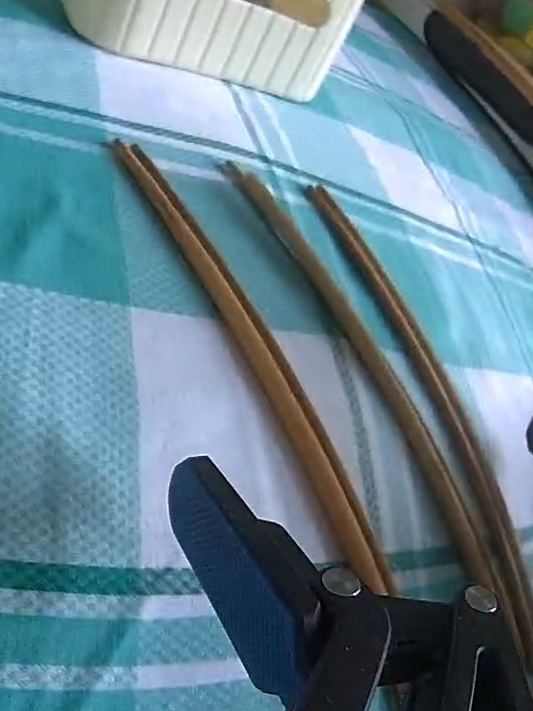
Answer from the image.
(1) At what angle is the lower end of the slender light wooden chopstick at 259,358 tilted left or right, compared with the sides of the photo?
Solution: Right by 29 degrees
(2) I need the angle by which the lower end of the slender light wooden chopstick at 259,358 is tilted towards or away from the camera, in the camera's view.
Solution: Towards by 18 degrees
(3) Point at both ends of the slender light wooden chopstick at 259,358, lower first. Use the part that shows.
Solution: 369,590 and 116,140
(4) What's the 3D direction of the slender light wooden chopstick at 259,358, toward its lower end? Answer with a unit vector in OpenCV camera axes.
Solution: [0.51, 0.83, -0.25]
